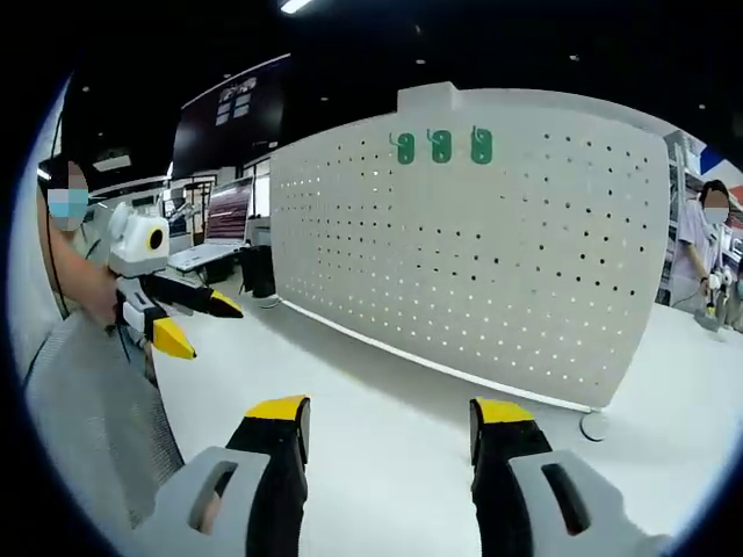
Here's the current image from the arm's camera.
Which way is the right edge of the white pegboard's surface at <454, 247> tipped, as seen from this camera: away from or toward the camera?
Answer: Toward
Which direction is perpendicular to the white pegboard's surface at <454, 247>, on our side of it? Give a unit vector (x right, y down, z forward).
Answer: x=-0.62, y=0.23, z=-0.75
